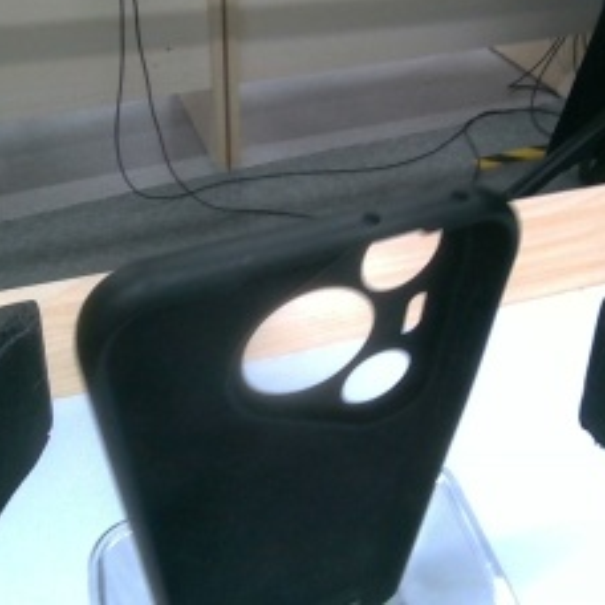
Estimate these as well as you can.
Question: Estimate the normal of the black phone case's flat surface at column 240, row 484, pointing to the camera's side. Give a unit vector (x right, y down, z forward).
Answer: (0.41, 0.62, -0.67)

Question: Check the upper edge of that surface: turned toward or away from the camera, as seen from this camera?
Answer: toward

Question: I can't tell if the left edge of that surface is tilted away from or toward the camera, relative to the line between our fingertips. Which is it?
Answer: toward

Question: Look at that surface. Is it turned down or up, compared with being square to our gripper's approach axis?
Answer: down

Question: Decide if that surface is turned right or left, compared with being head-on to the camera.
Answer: right

